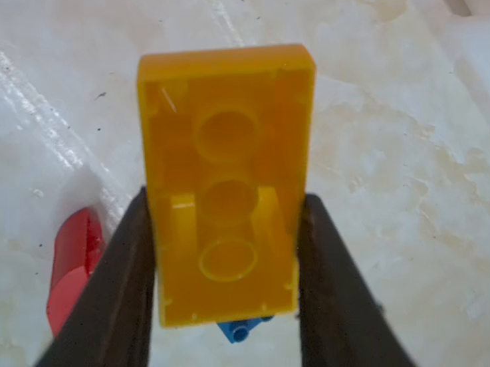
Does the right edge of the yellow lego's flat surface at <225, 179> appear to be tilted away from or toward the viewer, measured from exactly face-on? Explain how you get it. Normal (right, down, forward): [0.15, 0.66, -0.74]
Result: Away
